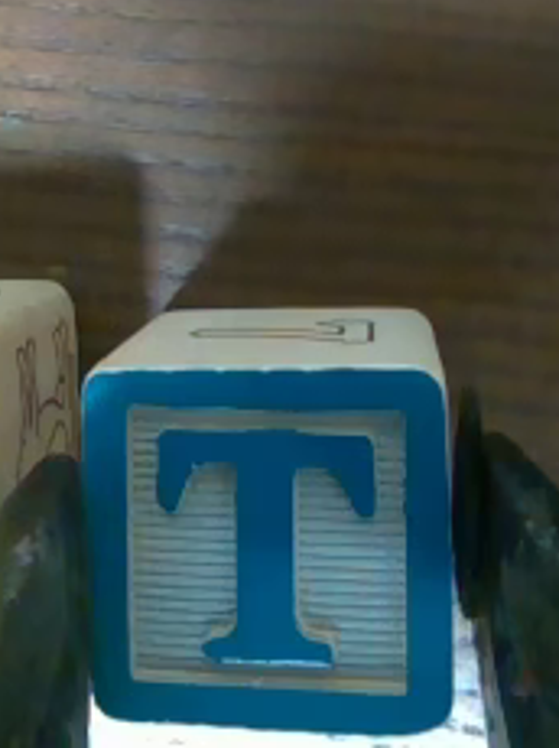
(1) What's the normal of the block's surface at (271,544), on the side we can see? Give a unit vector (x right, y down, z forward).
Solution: (-0.04, 0.15, -0.99)
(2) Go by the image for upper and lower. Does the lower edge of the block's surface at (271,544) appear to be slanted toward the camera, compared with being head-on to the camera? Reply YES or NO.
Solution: NO
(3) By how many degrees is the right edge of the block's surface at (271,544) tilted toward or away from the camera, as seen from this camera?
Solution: 3 degrees toward the camera.
